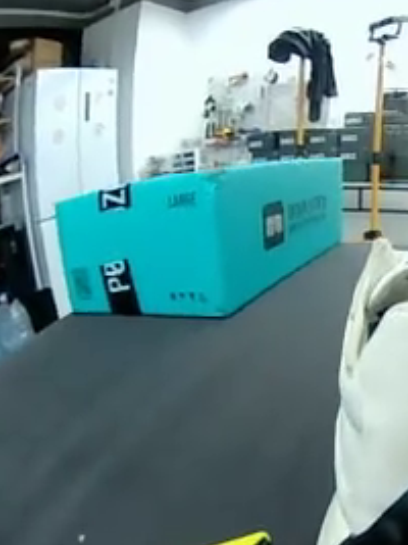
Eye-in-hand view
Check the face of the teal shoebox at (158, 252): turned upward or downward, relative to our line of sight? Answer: Down
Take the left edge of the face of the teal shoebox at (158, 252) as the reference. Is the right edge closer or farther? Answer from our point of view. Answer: Closer
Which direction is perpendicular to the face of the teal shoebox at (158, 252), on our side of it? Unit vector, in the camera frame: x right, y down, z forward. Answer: x=-0.55, y=0.28, z=-0.79
